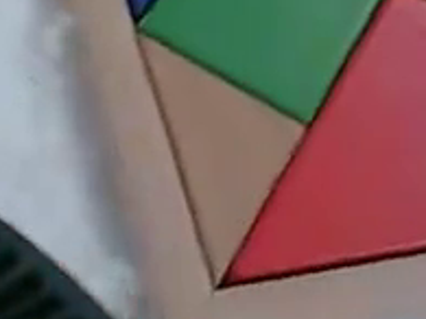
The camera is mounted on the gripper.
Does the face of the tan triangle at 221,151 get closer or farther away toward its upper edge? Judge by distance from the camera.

Farther away

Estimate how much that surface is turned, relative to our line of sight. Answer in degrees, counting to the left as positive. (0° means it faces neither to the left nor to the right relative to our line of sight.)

-9

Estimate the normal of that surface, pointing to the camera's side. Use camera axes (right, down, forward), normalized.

x=0.15, y=-0.27, z=-0.95

